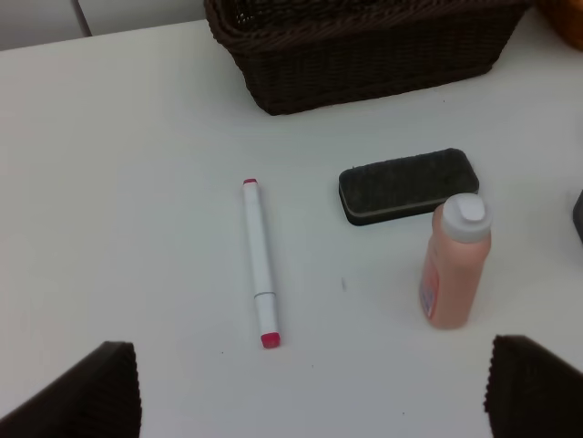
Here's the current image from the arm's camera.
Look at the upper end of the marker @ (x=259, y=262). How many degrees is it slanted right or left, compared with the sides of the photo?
Left by 7 degrees.

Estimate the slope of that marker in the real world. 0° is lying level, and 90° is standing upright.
1 degree.

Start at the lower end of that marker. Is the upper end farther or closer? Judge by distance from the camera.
Farther.

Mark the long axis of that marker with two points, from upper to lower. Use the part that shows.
(x=248, y=179) and (x=271, y=348)

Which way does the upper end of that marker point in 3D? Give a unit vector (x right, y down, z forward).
(-0.14, -0.77, 0.62)

